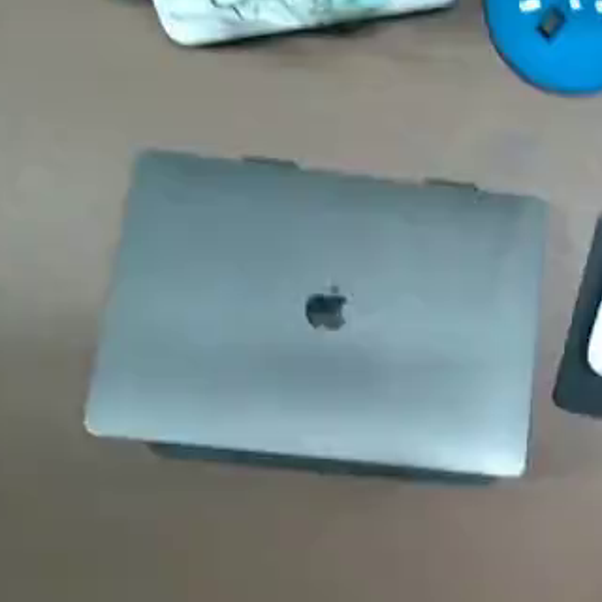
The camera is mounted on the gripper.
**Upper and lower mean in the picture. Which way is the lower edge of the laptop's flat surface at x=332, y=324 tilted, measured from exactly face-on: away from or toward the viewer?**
toward

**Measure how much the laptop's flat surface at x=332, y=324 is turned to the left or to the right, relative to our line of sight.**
left by 8°

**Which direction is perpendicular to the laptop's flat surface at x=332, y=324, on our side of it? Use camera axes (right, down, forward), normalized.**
[-0.17, -0.28, -0.95]

